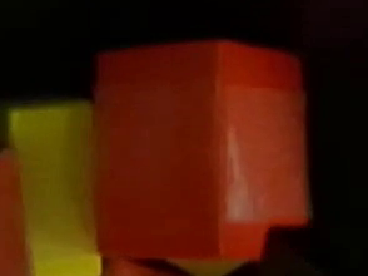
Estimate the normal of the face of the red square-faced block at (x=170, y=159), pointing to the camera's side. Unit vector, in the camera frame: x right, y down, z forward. [-0.52, -0.03, -0.85]
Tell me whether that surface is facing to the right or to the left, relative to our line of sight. To the left.
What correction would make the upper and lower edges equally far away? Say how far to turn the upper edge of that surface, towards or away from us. Turn it towards us by 1°.
